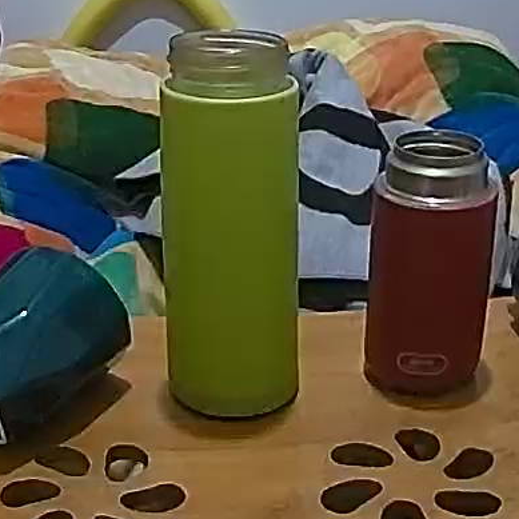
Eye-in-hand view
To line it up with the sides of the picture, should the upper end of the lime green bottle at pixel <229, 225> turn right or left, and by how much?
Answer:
0°
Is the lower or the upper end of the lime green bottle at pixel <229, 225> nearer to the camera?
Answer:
upper
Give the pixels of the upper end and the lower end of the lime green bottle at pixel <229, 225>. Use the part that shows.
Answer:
<230, 31> and <231, 418>
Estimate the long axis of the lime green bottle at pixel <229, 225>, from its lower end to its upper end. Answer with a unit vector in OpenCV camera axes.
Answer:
x=0.01, y=-0.90, z=-0.43
